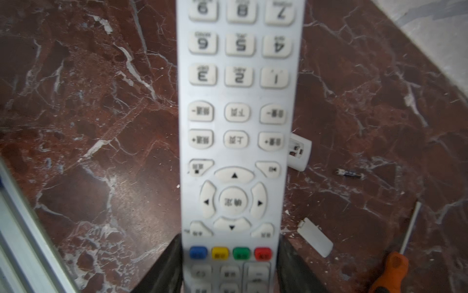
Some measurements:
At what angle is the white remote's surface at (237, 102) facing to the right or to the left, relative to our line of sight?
To the right by 4°
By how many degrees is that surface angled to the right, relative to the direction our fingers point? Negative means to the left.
0
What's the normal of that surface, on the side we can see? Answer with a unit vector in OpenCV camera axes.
x=0.05, y=0.19, z=-0.98
